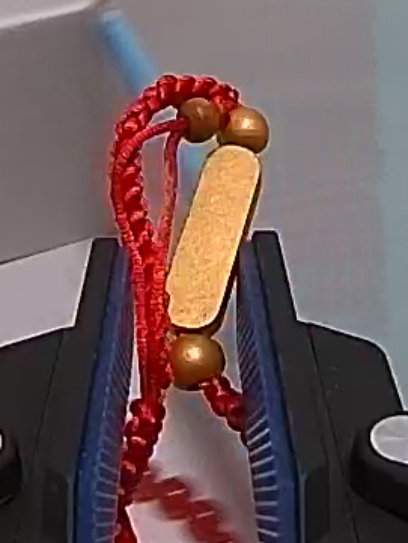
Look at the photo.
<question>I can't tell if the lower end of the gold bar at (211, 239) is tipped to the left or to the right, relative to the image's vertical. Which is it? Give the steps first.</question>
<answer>Ends: lower (186, 333); upper (235, 146)
Result: left</answer>
